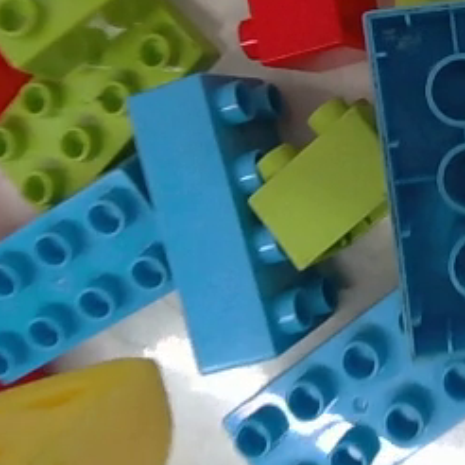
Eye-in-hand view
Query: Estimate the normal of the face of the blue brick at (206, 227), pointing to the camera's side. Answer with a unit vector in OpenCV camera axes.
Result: [-0.45, 0.14, -0.88]
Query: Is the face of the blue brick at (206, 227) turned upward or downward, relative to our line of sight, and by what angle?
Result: Down by 9 deg
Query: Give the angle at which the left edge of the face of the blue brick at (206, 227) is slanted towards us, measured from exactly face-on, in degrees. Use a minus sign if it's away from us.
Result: -29
